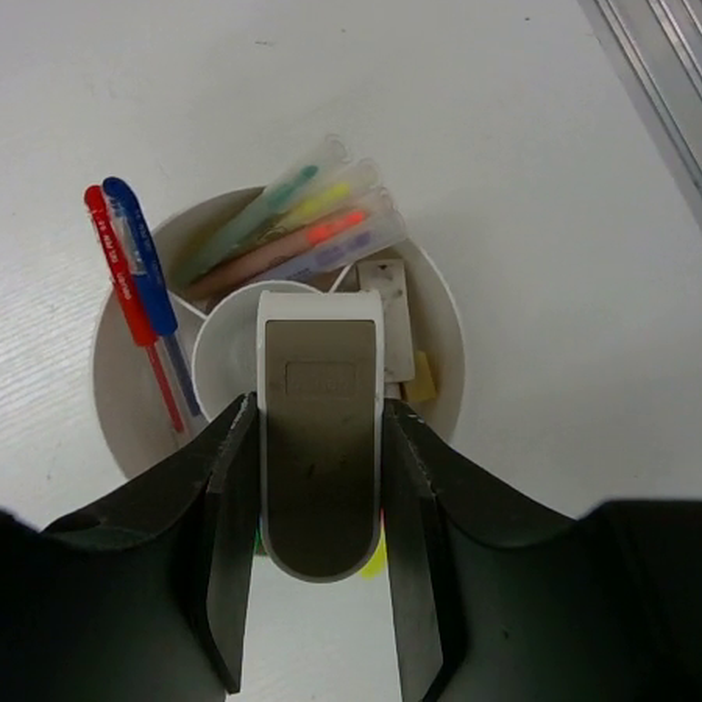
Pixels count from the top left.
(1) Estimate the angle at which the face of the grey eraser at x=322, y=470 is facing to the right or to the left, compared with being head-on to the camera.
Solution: 3 degrees to the left.
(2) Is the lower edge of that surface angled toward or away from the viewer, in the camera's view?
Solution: Away from the viewer.
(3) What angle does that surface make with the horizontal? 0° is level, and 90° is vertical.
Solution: 8 degrees.
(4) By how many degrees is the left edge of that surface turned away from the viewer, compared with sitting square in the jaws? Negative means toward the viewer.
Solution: 2
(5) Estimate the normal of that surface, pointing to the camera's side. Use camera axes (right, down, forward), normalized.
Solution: (0.00, 0.08, -1.00)
